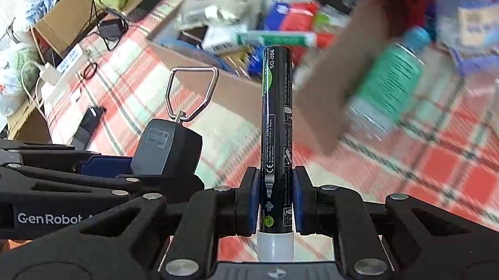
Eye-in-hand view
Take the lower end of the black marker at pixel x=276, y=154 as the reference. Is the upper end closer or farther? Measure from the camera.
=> Farther.
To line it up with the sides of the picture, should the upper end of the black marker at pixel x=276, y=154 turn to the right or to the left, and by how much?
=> 0°.
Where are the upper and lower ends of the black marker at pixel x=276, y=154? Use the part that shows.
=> x=276, y=46 and x=276, y=261
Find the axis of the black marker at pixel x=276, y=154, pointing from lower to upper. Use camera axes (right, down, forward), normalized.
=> x=0.03, y=-0.95, z=0.32
